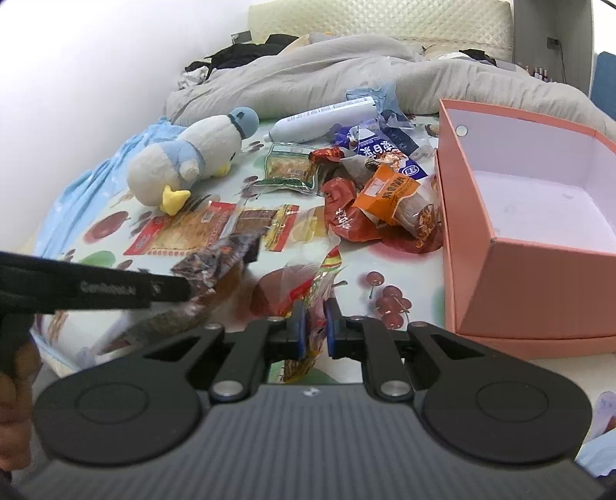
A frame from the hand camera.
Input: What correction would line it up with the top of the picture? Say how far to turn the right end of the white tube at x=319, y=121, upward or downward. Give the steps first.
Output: Ends: right x=376, y=105; left x=263, y=140
Result: Turn it 17 deg downward
